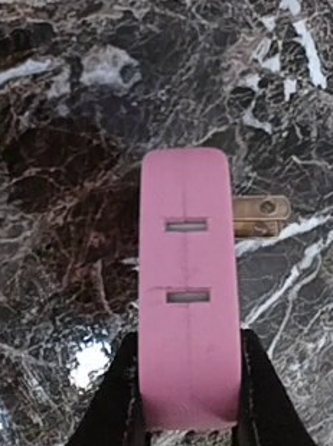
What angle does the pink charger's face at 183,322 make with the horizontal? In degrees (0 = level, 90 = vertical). 45°
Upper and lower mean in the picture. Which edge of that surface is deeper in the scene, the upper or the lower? upper
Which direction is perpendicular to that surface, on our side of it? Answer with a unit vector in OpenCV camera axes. (-0.01, -0.34, -0.94)
